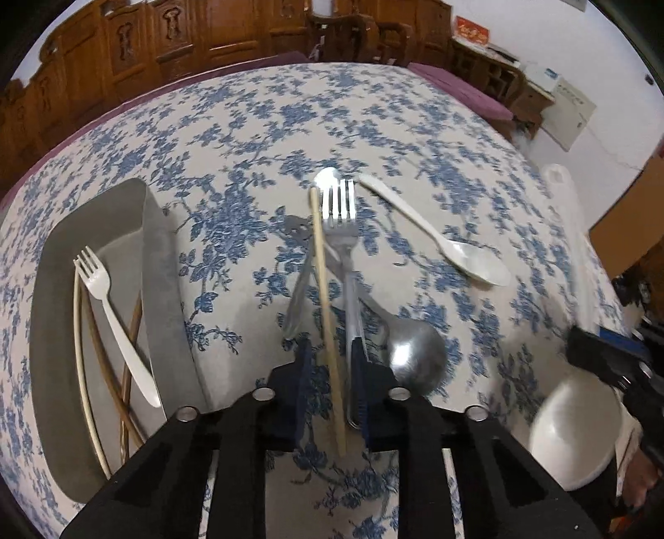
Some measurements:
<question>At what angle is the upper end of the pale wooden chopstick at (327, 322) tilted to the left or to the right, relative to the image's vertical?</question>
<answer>6° left</answer>
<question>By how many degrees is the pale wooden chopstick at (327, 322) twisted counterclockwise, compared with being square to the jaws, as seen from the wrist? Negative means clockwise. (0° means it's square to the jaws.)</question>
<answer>8</answer>
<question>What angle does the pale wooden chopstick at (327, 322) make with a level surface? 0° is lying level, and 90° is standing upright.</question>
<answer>2°</answer>
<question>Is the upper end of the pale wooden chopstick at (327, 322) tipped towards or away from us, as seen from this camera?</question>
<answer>away</answer>
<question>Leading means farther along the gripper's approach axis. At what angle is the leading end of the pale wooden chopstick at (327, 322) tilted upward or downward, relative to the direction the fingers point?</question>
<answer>51° up</answer>
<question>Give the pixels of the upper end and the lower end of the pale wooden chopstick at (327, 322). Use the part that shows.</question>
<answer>(313, 187) and (343, 456)</answer>
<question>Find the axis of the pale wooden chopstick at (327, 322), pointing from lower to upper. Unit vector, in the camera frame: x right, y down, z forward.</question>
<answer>[-0.11, -0.89, 0.44]</answer>
